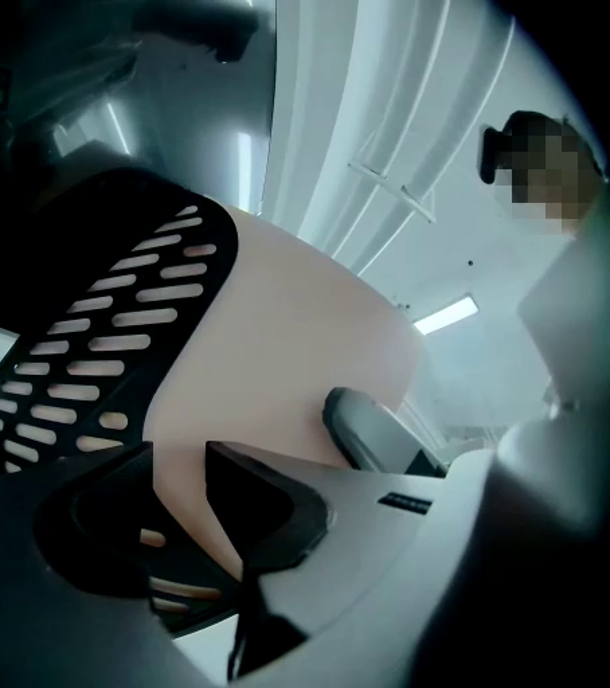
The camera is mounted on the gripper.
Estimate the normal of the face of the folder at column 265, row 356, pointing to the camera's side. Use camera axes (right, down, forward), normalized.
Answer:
(0.42, -0.30, -0.86)
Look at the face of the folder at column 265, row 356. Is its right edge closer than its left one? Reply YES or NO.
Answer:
NO
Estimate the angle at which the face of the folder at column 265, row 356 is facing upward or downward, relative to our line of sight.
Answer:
upward by 14°
